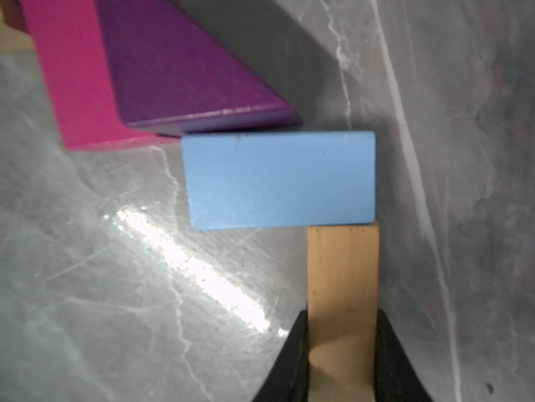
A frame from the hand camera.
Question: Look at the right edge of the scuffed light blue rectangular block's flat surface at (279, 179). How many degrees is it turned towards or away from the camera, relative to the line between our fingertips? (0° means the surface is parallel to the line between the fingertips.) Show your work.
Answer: Normal (right, down, forward): [-0.18, 0.17, -0.97]
Line between the fingertips: [0.97, 0.01, -0.26]
Result: Away by 5°.

